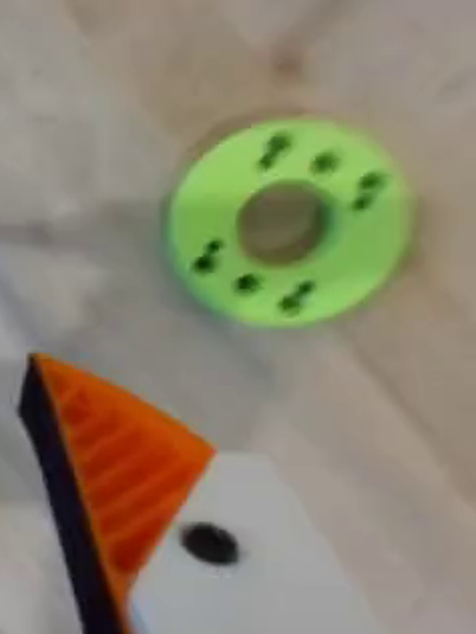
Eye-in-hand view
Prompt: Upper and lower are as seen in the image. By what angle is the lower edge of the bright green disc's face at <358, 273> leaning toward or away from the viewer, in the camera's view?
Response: 5 degrees away

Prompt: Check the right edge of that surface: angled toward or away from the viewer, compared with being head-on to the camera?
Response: Away

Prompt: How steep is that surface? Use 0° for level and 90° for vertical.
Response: 0 degrees

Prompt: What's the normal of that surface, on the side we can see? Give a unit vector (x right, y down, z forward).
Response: (0.16, 0.14, -0.98)

